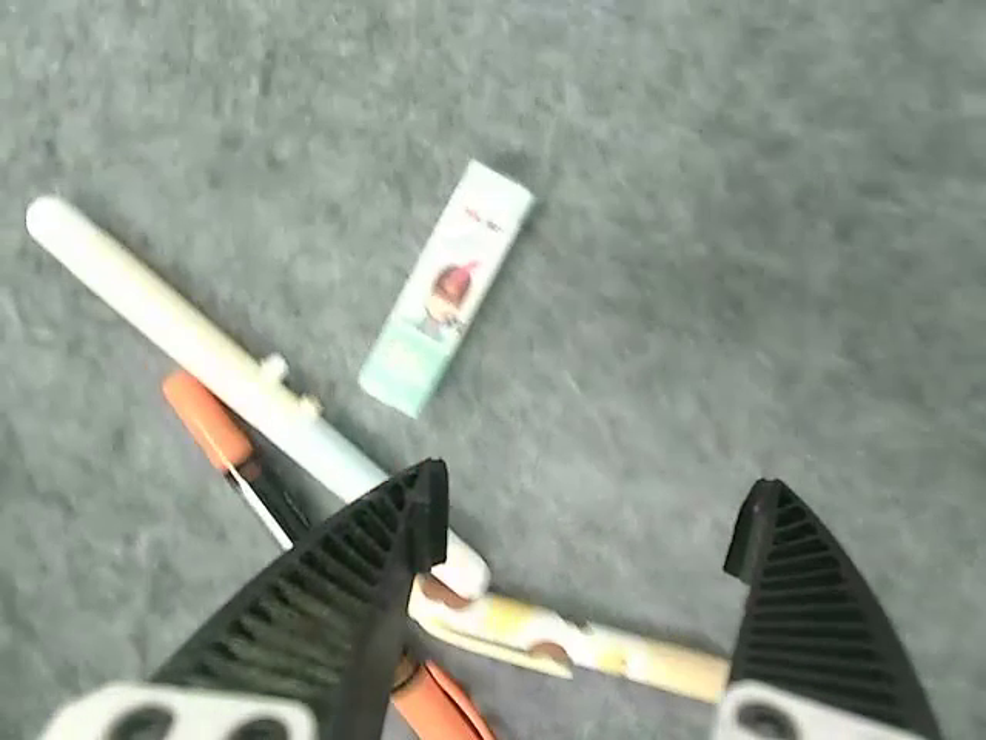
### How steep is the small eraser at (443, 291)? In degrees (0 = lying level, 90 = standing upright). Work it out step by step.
Ends: lower (387, 404); upper (500, 174)
Axis, upper to lower (right, down, forward): x=-0.45, y=0.89, z=0.09
Up: x=-0.02, y=0.11, z=-0.99
Result: 0°.

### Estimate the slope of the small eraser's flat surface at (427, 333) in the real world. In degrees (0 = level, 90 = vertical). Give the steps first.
Normal (right, down, forward): x=0.02, y=0.18, z=-0.98
Up: x=-0.02, y=0.11, z=-0.99
Result: 5°.

